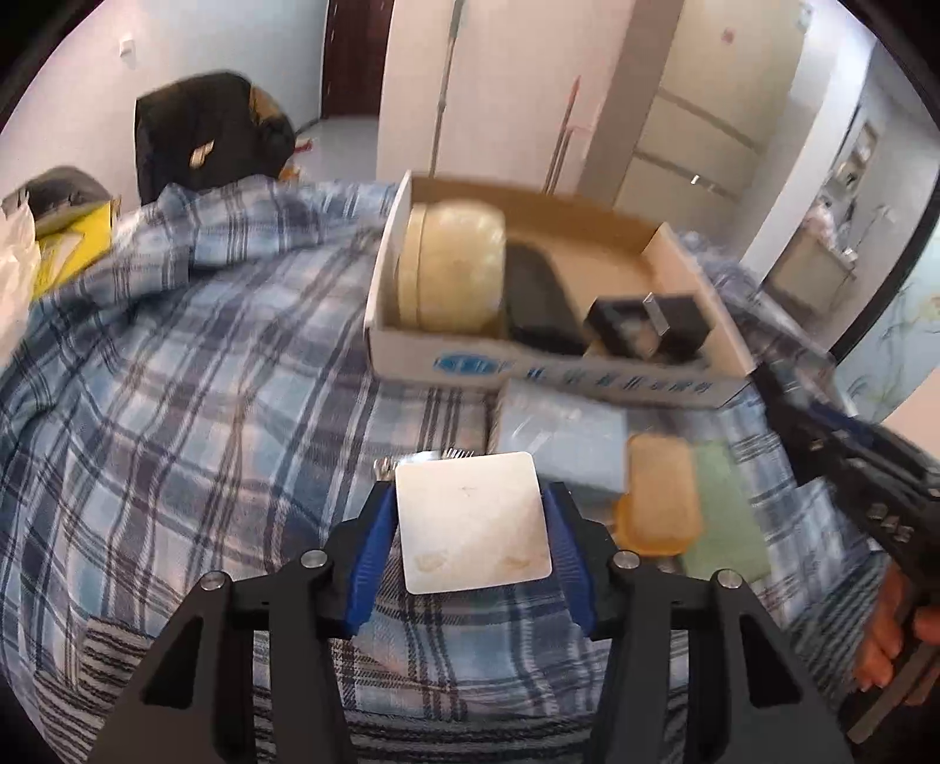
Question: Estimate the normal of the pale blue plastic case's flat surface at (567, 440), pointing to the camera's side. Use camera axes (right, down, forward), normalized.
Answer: [0.18, -0.59, -0.79]

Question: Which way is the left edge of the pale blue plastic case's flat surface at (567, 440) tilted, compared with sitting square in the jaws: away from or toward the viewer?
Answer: Toward the viewer

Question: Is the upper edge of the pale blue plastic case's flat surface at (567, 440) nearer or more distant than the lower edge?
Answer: More distant

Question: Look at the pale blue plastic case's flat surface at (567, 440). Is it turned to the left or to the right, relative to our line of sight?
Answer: To the right

